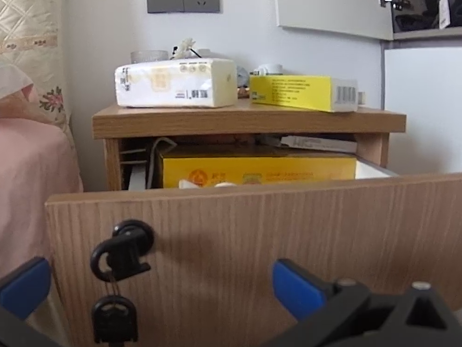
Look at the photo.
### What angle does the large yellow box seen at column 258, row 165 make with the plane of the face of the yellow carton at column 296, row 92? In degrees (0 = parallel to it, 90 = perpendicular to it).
75 degrees

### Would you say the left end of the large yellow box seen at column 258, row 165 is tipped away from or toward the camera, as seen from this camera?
toward the camera

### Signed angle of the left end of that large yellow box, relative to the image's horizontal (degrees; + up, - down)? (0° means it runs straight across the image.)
2

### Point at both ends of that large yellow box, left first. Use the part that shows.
column 160, row 163 and column 356, row 169

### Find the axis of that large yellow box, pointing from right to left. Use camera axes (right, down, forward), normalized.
[-0.95, -0.02, -0.30]

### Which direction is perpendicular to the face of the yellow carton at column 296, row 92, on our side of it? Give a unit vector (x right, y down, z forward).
[-0.85, 0.11, -0.51]

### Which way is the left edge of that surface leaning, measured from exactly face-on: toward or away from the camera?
away from the camera

